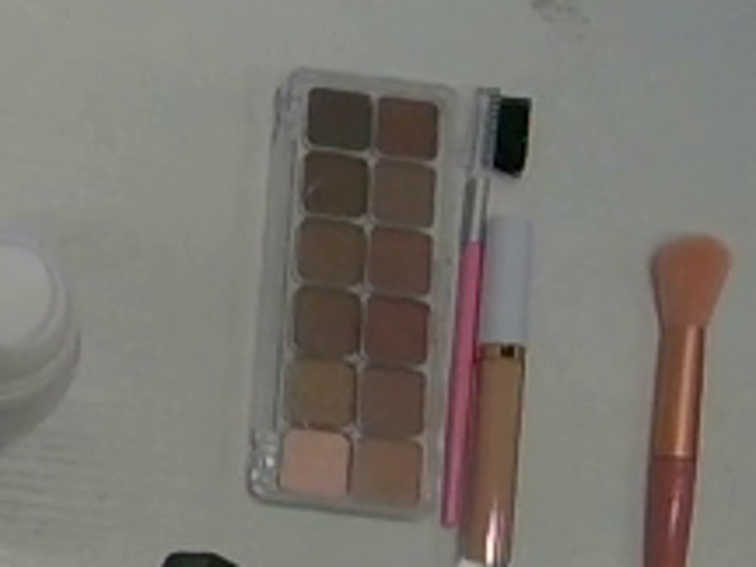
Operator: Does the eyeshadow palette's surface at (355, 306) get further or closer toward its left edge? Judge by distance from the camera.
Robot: Closer
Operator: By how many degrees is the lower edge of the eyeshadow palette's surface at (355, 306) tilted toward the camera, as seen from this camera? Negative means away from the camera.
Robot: 15
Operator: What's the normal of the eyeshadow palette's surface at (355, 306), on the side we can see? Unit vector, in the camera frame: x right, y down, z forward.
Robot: x=0.37, y=-0.25, z=-0.89
